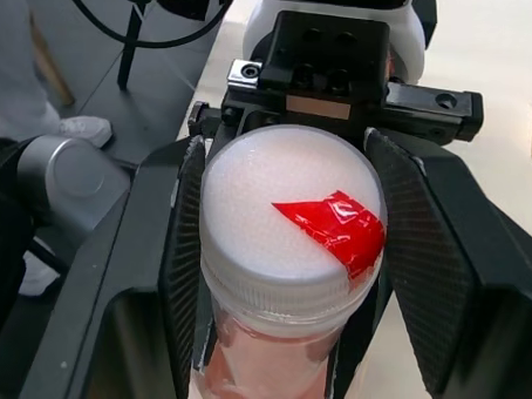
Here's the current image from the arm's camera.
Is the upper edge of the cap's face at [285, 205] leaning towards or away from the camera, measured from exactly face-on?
Away
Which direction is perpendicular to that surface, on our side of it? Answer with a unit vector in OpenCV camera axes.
x=-0.01, y=-0.59, z=-0.81
